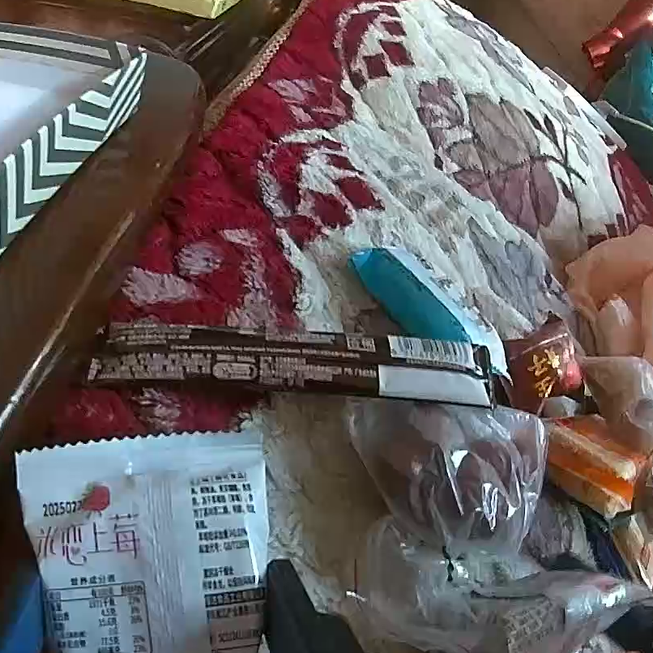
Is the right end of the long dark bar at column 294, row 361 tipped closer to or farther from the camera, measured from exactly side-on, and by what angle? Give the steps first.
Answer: Ends: right column 498, row 379; left column 87, row 354
Axis, left to right (right, down, forward): (0.99, 0.05, 0.13)
Result: farther from the camera by 4°
